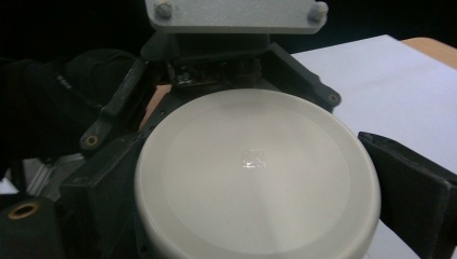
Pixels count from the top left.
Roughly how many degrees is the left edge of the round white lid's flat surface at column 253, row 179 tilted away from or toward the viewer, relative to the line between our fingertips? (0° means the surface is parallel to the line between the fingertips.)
1 degree away
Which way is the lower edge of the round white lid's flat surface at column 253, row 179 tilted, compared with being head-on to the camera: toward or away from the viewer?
toward
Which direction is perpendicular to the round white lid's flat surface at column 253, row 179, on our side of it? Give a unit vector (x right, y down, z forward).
(0.00, -0.65, -0.76)
